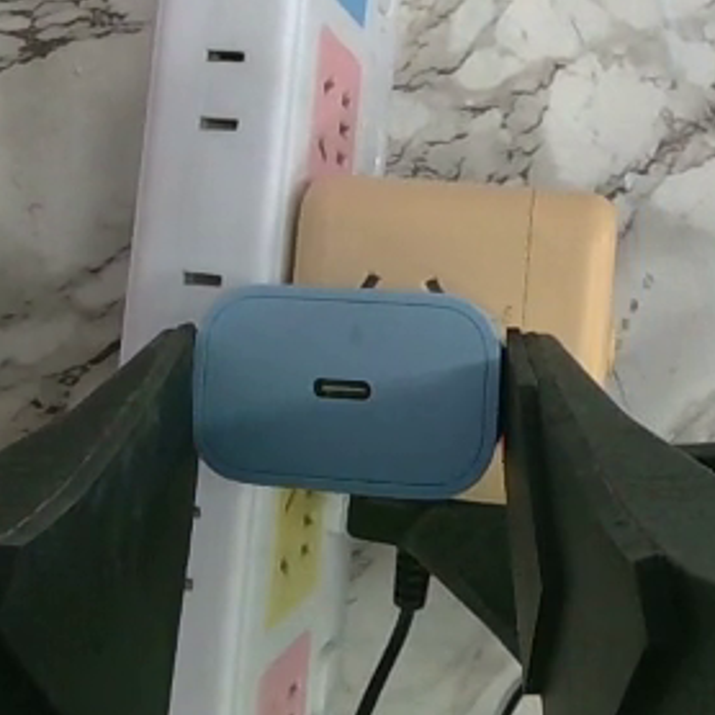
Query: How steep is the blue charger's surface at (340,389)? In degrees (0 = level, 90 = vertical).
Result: 46 deg
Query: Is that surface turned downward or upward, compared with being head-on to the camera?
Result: Down
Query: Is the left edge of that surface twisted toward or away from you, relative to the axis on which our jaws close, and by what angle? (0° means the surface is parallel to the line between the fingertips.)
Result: Away by 6 deg
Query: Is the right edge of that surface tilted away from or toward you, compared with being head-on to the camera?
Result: Toward
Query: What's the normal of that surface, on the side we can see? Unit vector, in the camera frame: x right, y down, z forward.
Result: (-0.15, 0.20, -0.97)
